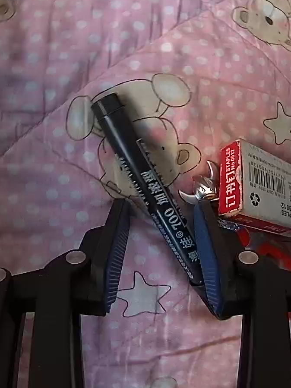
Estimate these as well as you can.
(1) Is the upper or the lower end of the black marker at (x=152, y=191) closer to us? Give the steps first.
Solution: Ends: upper (x=101, y=98); lower (x=206, y=282)
Axis, lower to upper (right, down, forward): x=-0.49, y=-0.86, z=-0.16
Result: upper
